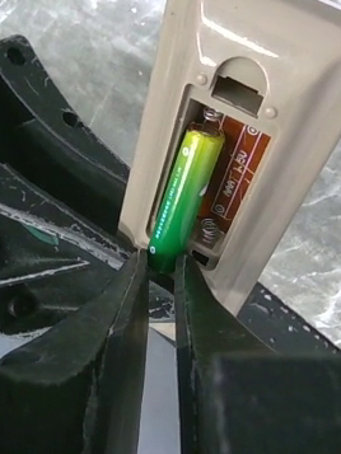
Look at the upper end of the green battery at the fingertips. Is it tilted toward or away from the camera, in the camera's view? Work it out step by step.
Ends: upper x=210, y=125; lower x=156, y=270
Axis, lower to upper (right, down, forward): x=0.27, y=-0.74, z=-0.61
Result: Toward.
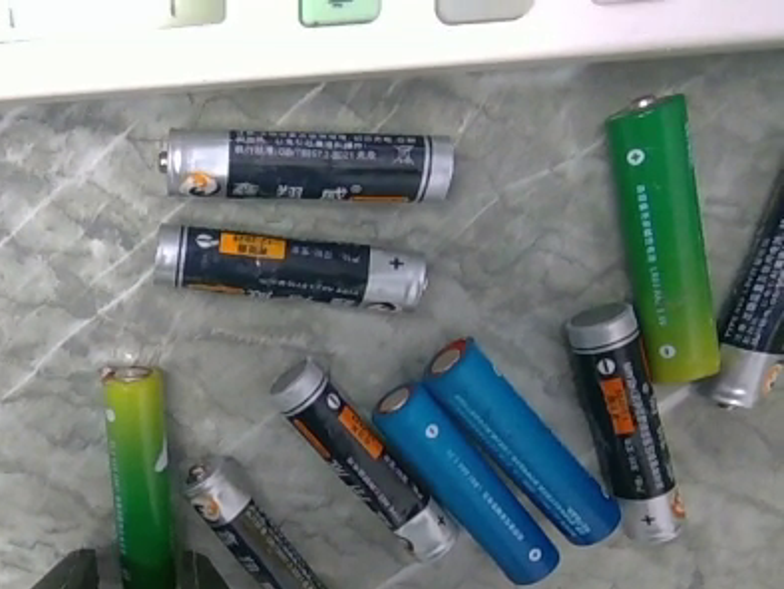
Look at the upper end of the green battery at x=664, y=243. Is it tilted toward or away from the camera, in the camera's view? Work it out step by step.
Ends: upper x=642, y=98; lower x=685, y=382
Axis, lower to upper (right, down, forward): x=-0.28, y=-0.94, z=-0.20
Result: Toward.
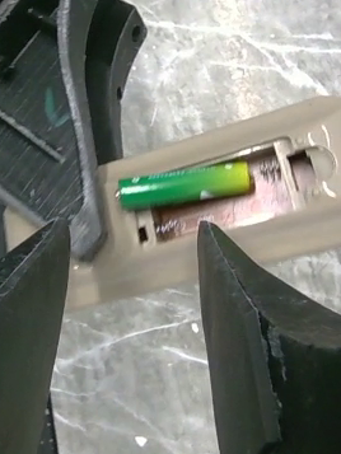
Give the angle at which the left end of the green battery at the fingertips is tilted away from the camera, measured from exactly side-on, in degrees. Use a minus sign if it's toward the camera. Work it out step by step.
Ends: left x=118, y=195; right x=252, y=177
Axis, right to left (right, down, forward): x=-0.98, y=0.12, z=0.15
Result: 7
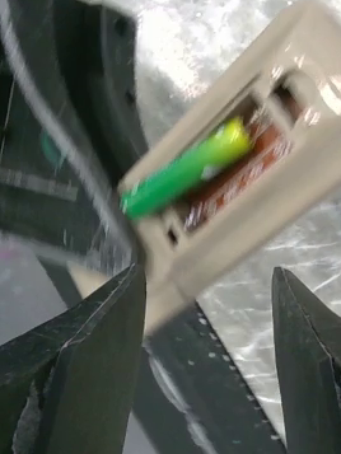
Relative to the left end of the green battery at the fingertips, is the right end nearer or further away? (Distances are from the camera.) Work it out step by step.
Ends: right x=247, y=131; left x=124, y=212
Axis, left to right (right, down, forward): x=0.73, y=-0.44, z=-0.52
Result: Nearer.
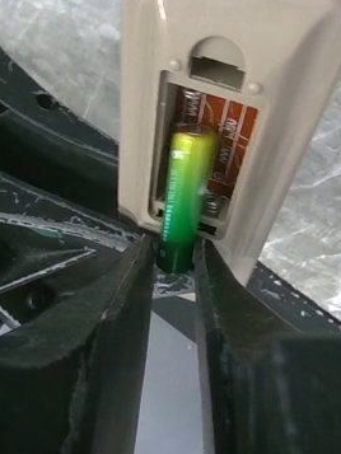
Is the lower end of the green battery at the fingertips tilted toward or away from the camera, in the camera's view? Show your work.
Ends: lower x=169, y=273; upper x=197, y=124
Axis, upper to lower (right, down, forward): x=-0.13, y=0.75, z=0.65
Result: Away.
